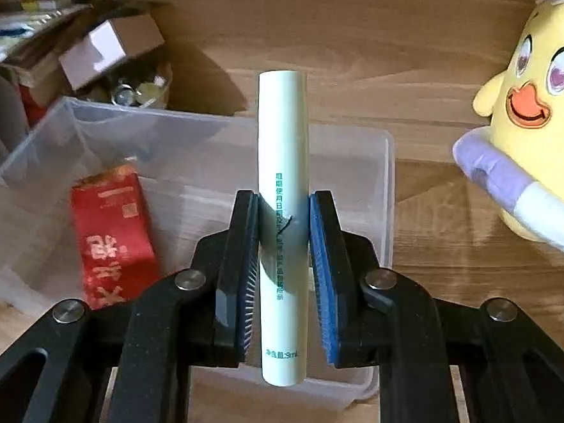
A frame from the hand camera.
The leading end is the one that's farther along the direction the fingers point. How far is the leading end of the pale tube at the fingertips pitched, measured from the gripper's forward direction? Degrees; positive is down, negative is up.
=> -70
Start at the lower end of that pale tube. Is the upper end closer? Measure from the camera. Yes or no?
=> yes
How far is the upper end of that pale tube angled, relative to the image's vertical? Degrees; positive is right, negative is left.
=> 0
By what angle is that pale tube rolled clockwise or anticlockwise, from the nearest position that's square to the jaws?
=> 0°
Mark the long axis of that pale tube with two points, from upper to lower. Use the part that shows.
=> x=283, y=71 and x=281, y=386
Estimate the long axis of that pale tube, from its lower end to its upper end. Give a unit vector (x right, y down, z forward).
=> (0.00, -0.99, -0.17)
